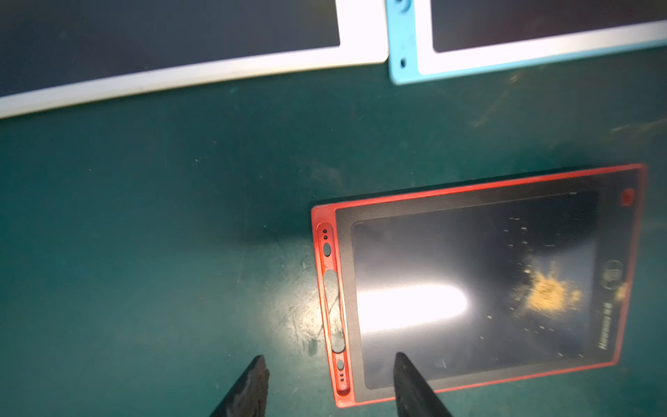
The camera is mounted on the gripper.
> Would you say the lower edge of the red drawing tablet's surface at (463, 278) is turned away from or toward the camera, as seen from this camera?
away
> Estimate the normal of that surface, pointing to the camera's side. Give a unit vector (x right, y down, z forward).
x=0.06, y=0.15, z=-0.99
